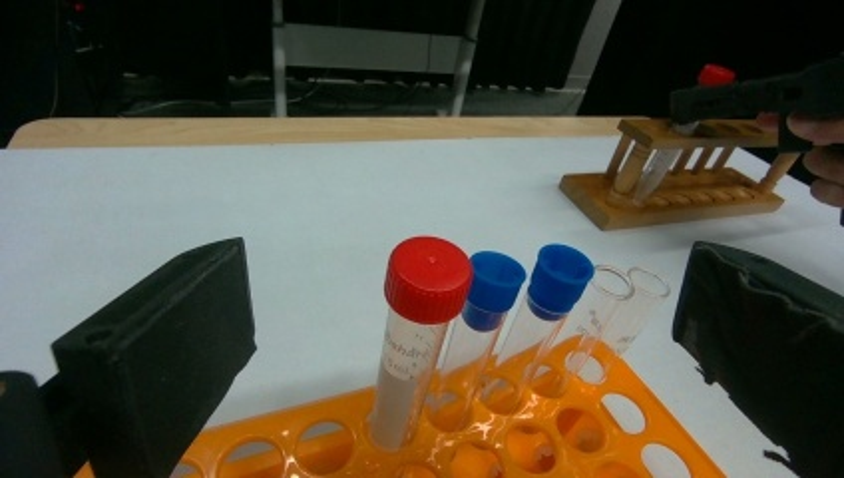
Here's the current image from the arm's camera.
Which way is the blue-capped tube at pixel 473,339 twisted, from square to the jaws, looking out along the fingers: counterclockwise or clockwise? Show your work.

Ends: lower 440,429; upper 504,255
Axis, upper to lower (right, down, forward): (-0.16, 0.77, 0.61)
Fingers: (0.00, -0.30, 0.95)
Result: clockwise

